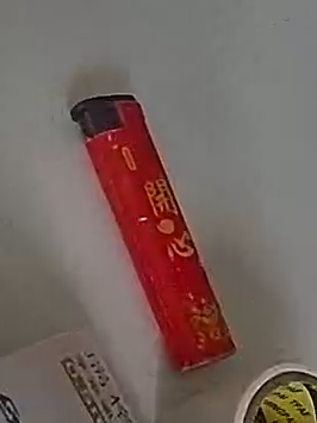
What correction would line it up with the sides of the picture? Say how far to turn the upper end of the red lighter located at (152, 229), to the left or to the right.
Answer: turn it to the right by 23°
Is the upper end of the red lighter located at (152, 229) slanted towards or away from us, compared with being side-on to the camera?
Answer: away from us
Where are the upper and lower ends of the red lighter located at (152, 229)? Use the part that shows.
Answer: (96, 94) and (209, 365)
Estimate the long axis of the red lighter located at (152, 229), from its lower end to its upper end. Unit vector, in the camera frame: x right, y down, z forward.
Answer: x=-0.38, y=-0.90, z=0.20
